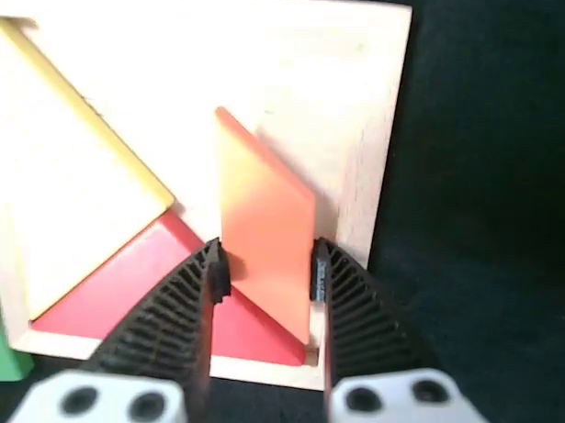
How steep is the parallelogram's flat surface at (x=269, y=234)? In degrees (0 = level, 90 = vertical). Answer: 4°
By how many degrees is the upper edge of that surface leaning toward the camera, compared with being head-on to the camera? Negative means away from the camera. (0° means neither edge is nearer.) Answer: 30
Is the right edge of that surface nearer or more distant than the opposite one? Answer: nearer
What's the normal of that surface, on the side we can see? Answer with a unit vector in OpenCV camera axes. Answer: x=-0.12, y=0.44, z=-0.89
